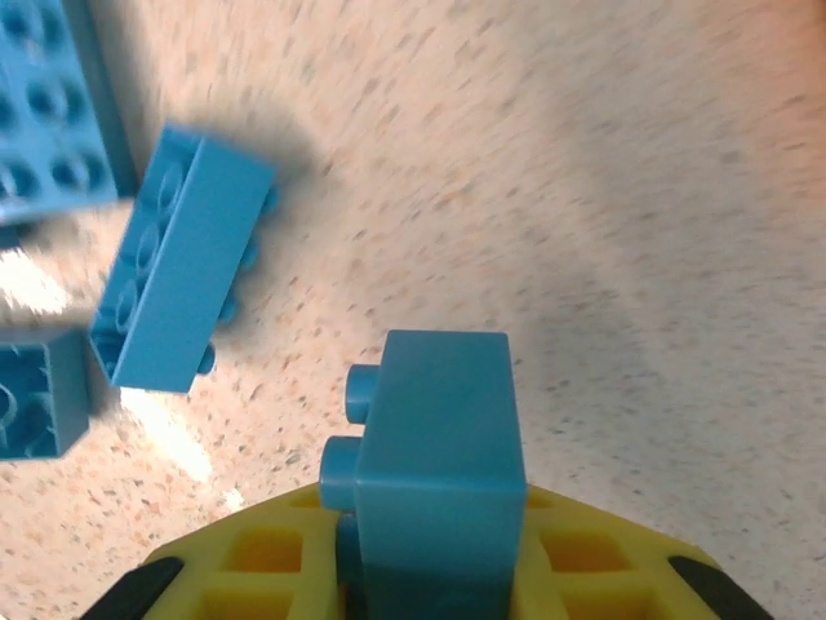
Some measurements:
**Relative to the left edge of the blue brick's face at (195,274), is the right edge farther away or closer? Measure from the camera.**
Farther away.

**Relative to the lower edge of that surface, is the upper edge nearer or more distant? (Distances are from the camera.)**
Nearer.

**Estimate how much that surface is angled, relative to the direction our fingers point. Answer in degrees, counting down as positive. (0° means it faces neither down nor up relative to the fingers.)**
1

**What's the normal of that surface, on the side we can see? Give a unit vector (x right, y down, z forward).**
[0.61, 0.35, -0.71]

